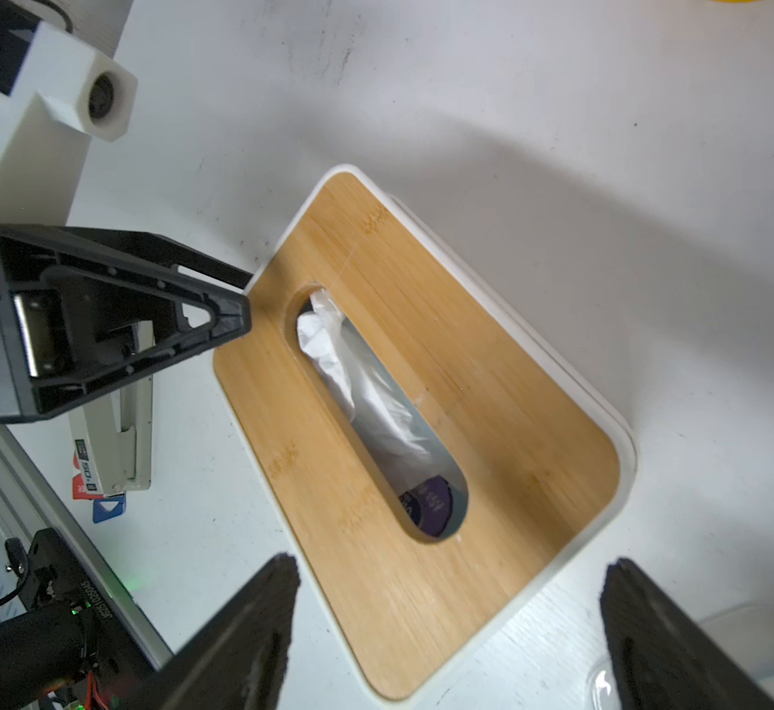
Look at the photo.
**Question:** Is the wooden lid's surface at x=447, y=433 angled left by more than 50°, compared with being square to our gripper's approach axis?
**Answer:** no

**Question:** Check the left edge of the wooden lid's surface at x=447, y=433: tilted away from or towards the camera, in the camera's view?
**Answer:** away

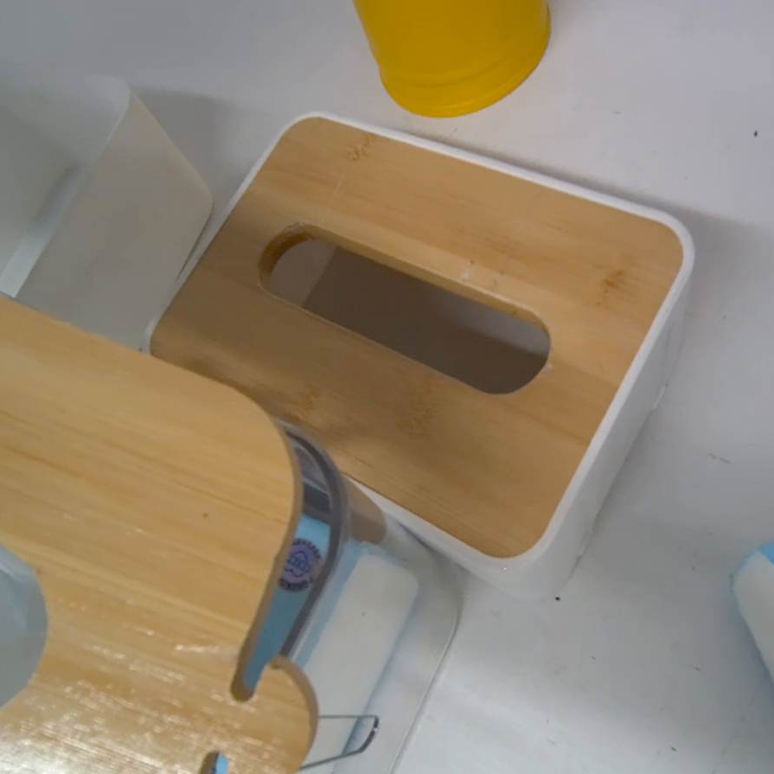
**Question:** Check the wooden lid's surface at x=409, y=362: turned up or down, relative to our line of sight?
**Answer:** up

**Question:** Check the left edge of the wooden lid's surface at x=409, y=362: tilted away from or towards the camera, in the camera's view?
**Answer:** away

